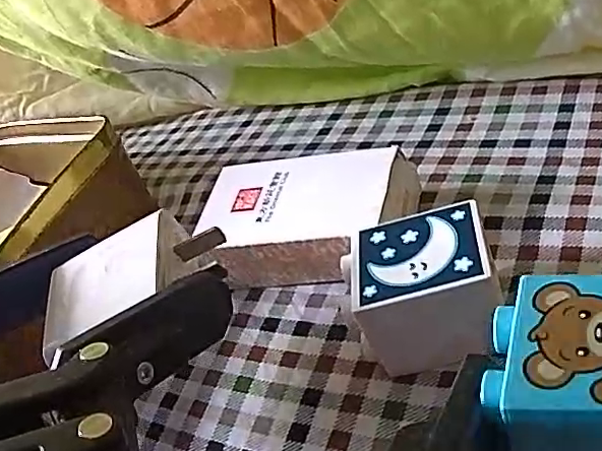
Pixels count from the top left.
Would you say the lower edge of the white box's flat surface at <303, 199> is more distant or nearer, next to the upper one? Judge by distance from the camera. nearer
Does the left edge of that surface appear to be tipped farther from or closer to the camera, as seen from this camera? farther
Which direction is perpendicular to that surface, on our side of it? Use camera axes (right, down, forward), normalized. [-0.42, -0.64, -0.64]
